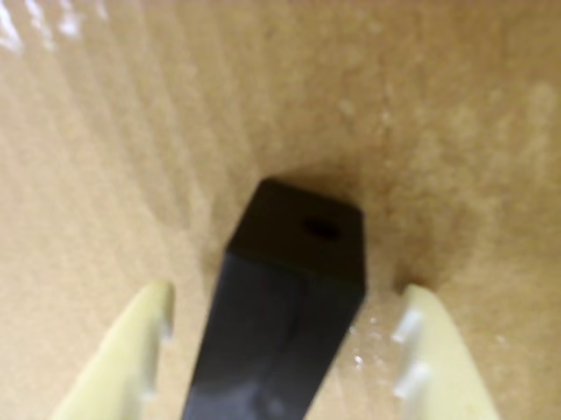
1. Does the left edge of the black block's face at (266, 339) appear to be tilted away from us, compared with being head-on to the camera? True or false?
true
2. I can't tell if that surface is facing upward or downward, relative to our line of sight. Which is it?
down
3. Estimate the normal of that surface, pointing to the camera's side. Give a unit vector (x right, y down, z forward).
x=-0.17, y=0.45, z=-0.88
